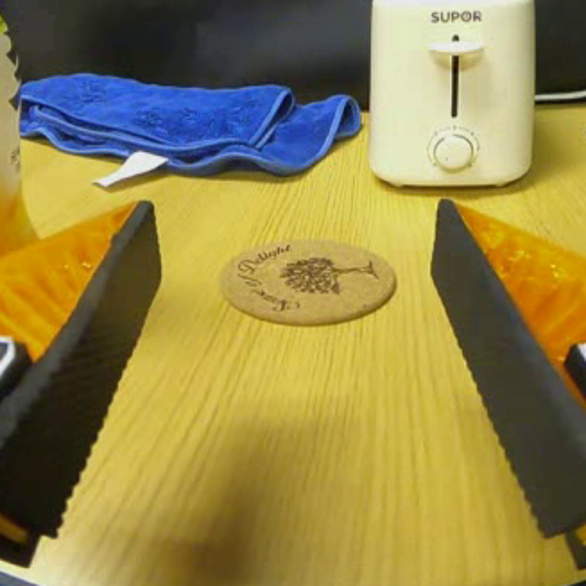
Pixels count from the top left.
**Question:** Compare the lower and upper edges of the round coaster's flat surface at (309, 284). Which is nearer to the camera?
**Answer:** Lower.

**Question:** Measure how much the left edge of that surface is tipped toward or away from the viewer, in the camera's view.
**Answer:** 3 degrees away.

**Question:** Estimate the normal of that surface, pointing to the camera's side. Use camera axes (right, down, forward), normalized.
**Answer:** (-0.04, -0.81, -0.59)

